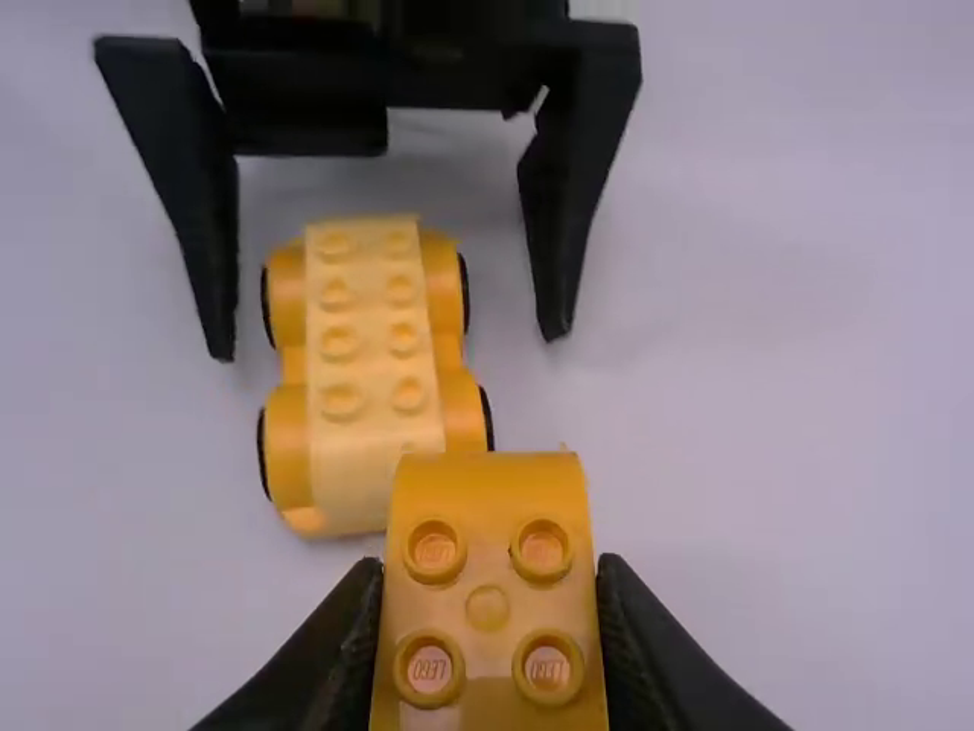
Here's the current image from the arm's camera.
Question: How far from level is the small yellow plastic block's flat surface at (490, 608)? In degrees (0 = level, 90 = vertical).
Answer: 5 deg

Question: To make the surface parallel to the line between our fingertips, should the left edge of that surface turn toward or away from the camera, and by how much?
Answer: turn it 2 deg away from the camera

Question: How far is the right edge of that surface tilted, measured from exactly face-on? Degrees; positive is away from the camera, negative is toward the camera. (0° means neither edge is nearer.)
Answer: 1

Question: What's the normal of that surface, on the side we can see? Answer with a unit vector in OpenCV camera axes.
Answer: (0.01, -0.50, -0.86)

